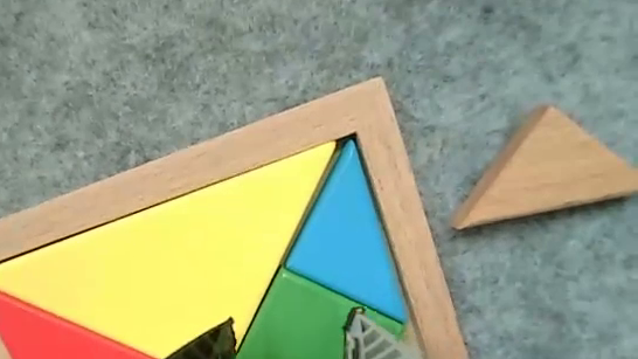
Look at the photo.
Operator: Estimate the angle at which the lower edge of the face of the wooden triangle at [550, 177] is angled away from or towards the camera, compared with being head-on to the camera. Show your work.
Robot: Normal (right, down, forward): (0.10, 0.08, -0.99)
Result: Away from the camera by 6°
